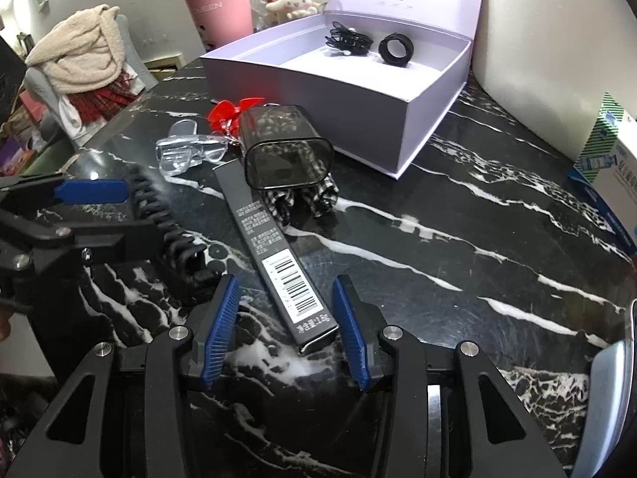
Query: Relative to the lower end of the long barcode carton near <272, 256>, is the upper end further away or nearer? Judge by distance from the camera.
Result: further away
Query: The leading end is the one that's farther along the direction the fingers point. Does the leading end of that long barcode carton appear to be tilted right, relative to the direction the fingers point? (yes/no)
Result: no
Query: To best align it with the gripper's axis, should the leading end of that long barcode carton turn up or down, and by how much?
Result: turn it down by 33 degrees
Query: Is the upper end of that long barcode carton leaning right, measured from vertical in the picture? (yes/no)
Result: no
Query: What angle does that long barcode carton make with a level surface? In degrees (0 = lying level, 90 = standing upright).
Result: 1 degree
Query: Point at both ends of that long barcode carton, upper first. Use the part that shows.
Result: <223, 163> and <323, 347>
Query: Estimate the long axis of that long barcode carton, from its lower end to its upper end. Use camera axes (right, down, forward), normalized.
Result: x=-0.51, y=-0.72, z=0.47
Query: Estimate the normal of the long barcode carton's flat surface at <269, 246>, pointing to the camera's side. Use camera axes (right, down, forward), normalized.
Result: x=-0.02, y=-0.55, z=-0.84
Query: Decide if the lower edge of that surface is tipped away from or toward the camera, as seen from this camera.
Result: toward
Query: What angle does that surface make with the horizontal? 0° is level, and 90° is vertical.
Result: 2 degrees
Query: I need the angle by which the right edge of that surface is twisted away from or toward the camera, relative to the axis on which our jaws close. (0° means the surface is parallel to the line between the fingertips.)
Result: toward by 7 degrees
